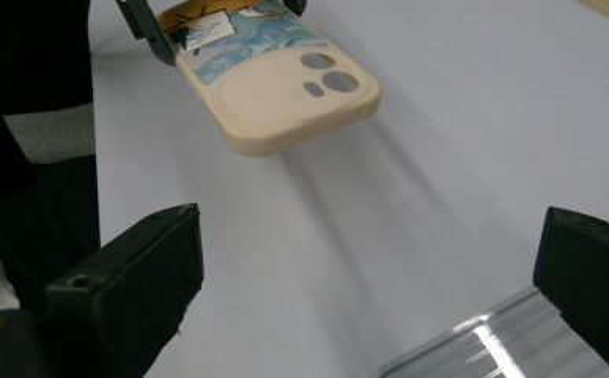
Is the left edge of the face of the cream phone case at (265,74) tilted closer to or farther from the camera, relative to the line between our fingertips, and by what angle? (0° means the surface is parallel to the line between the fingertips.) Farther by 2°
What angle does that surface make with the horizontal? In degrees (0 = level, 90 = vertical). 5°
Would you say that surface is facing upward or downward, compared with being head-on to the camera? Up
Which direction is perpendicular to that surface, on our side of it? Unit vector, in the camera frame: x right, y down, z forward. x=-0.09, y=-0.62, z=-0.78
